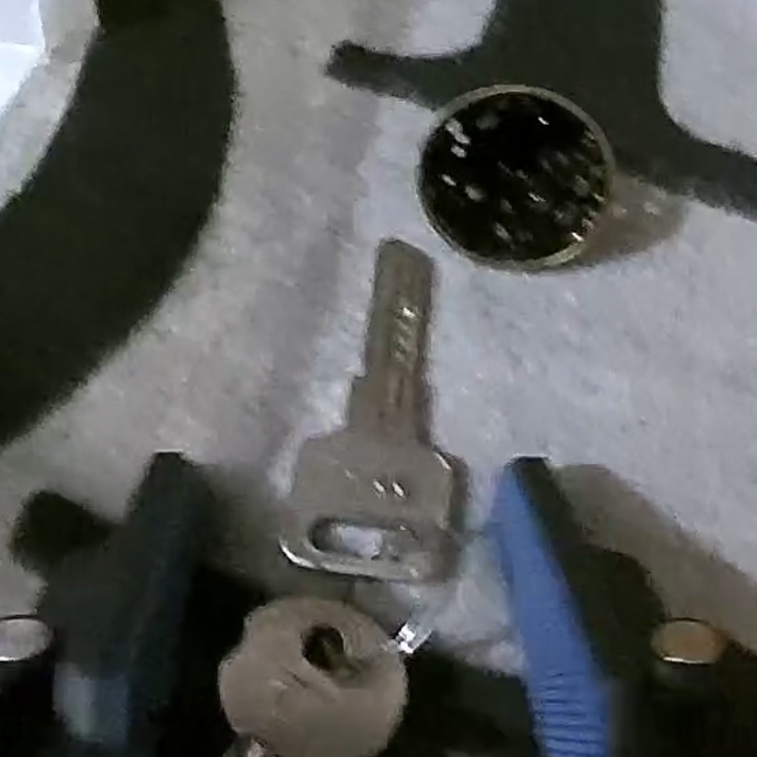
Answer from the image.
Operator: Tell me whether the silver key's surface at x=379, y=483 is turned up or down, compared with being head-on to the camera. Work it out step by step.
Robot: Normal (right, down, forward): [0.06, -0.54, -0.84]
Result: up
